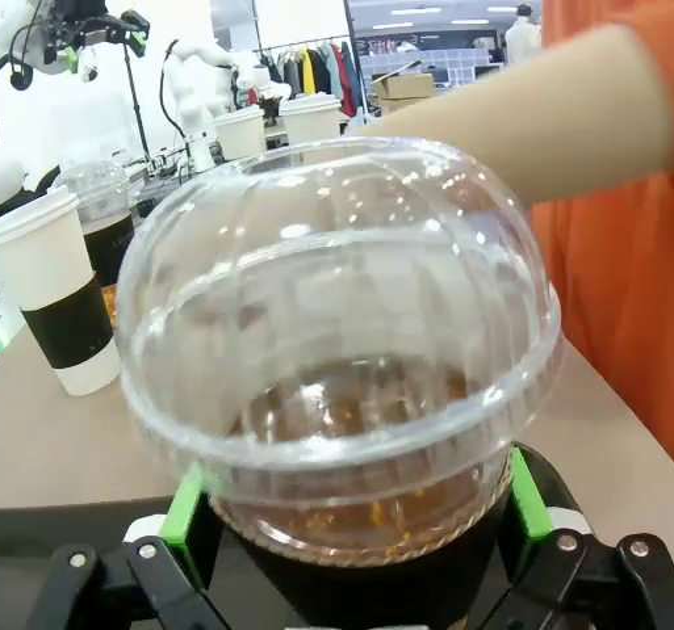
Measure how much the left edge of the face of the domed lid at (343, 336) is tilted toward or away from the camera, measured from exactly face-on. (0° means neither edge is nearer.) away from the camera by 3 degrees
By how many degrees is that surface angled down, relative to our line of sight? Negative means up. -2
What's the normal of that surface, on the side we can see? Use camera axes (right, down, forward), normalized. x=-0.07, y=-0.09, z=-0.99
